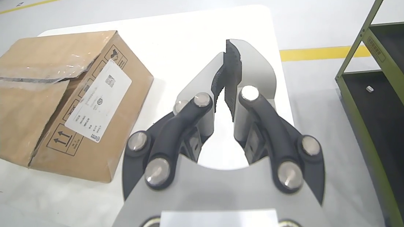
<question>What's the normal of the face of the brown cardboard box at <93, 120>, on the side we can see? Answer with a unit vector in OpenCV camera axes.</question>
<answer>[0.94, 0.05, -0.33]</answer>
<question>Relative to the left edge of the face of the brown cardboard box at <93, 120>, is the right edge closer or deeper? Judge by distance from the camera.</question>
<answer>deeper</answer>
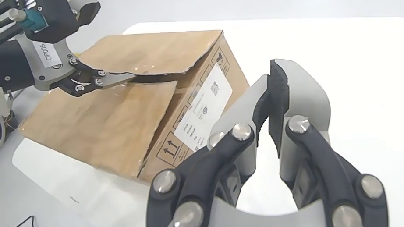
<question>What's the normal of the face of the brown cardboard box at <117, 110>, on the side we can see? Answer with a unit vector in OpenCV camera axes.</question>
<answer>[-0.51, -0.43, -0.74]</answer>
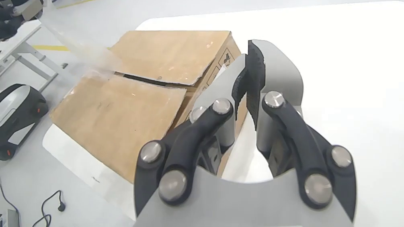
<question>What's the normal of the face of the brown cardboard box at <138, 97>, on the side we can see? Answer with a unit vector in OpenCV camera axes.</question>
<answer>[-0.50, -0.44, -0.75]</answer>
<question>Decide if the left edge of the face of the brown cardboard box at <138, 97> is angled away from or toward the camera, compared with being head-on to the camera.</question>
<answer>away</answer>
